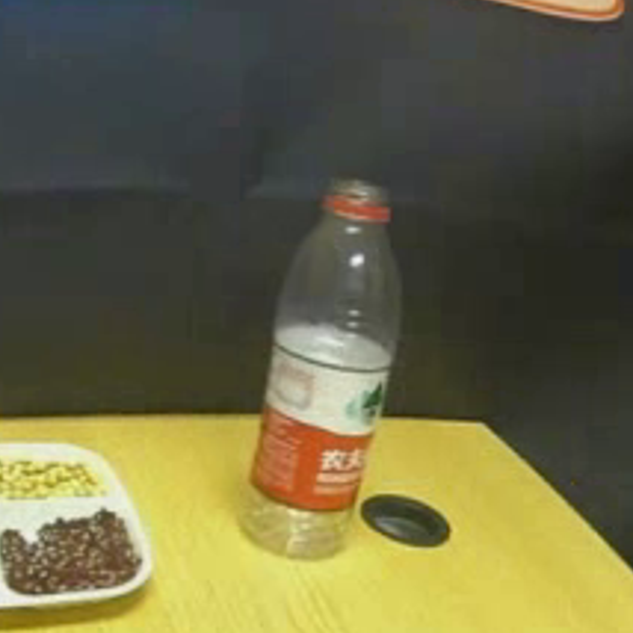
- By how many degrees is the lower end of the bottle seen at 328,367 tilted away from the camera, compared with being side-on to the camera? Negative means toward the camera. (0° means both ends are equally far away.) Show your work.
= Ends: lower 288,555; upper 355,180
Axis, upper to lower (right, down, forward): (-0.17, 0.98, 0.11)
Result: 10
